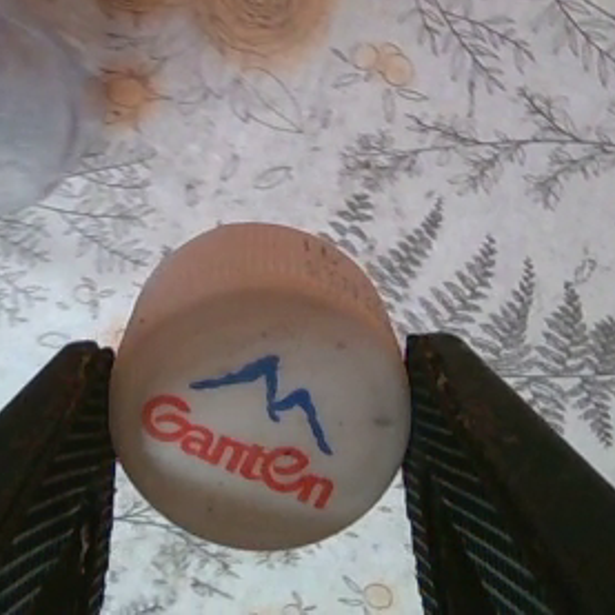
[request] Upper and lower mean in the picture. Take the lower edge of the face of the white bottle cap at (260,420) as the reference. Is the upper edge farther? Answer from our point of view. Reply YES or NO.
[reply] NO
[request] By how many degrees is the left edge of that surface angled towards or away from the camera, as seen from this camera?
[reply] 2 degrees towards the camera
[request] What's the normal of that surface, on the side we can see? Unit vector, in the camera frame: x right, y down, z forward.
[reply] [0.08, 0.46, -0.89]
